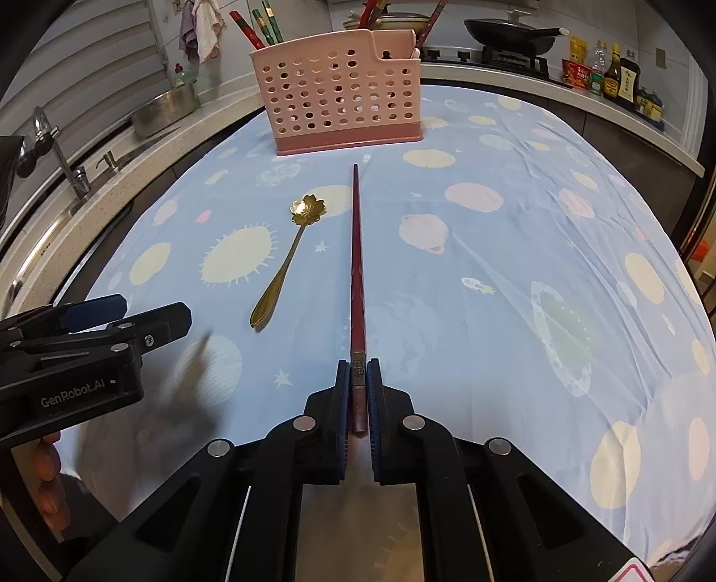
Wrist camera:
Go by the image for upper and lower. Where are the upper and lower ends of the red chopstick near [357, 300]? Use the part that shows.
[355, 164] and [359, 437]
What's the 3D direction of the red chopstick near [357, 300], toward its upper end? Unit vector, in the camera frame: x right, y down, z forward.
[-0.01, -0.77, 0.64]
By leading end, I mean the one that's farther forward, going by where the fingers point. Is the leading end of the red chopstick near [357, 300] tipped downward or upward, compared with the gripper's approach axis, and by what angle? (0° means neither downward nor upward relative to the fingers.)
37 degrees upward
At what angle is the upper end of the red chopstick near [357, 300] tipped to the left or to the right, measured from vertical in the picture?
1 degree to the left
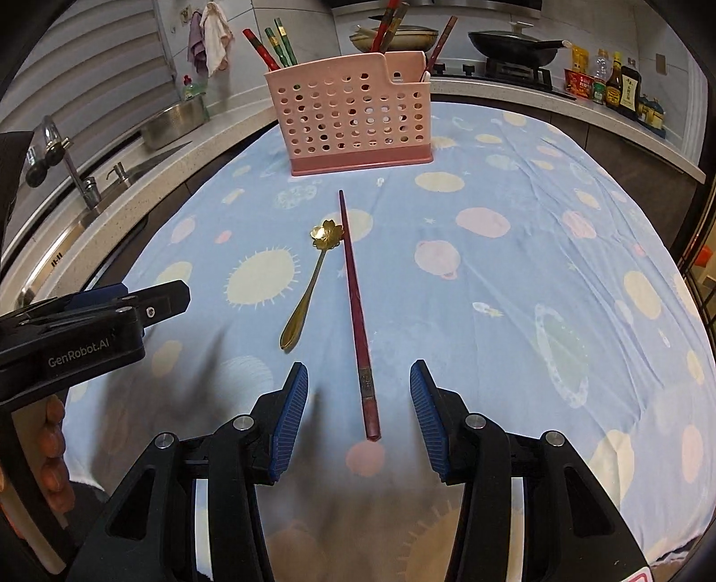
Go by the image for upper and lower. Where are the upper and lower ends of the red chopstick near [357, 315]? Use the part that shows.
[340, 190] and [374, 441]
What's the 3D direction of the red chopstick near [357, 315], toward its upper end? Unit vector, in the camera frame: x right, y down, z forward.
[-0.11, -0.73, 0.67]
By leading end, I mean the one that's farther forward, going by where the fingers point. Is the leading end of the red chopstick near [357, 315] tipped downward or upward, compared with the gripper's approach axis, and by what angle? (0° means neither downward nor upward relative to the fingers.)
34 degrees upward
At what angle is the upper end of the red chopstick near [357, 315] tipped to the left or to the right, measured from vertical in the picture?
8 degrees to the left
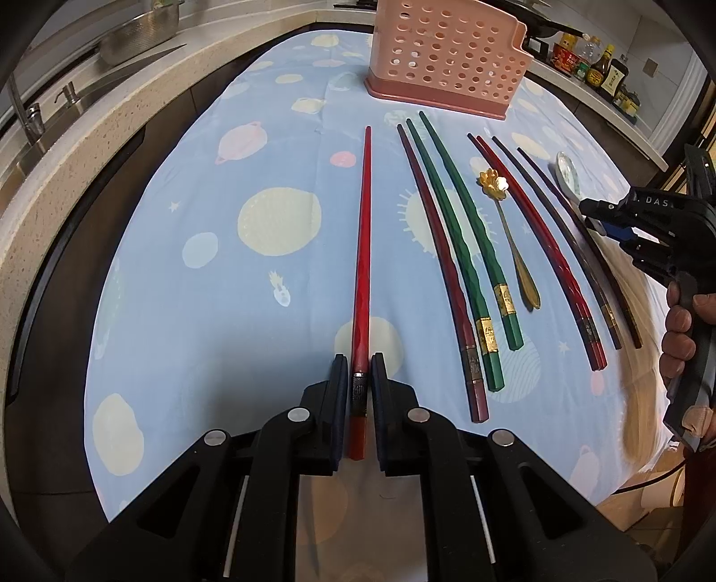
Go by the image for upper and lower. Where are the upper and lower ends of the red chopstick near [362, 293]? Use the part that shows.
[367, 126] and [356, 460]
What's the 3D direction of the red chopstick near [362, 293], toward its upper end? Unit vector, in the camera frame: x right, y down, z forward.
[0.04, -0.89, 0.45]
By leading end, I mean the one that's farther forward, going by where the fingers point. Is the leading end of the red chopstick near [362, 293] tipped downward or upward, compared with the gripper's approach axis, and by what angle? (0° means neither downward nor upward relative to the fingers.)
48 degrees upward
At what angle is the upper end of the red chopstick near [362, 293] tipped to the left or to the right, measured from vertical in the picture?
2 degrees to the right
